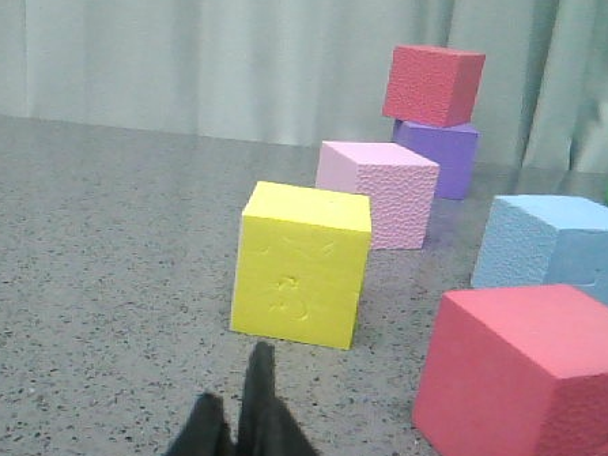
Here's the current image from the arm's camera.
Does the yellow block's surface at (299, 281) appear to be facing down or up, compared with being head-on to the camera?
down

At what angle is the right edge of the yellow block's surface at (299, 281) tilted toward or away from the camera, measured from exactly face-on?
5 degrees toward

